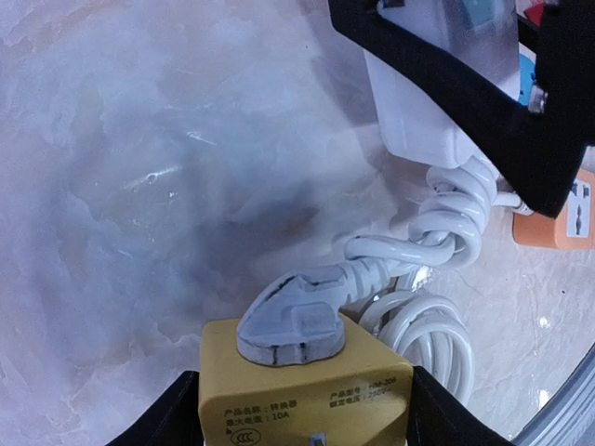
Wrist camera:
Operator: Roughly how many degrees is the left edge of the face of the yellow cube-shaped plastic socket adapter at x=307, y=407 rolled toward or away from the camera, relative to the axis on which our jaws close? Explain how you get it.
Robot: Normal (right, down, forward): (0.17, 0.01, -0.98)
Line between the fingertips: (1.00, -0.02, -0.01)
Result: toward the camera by 10°
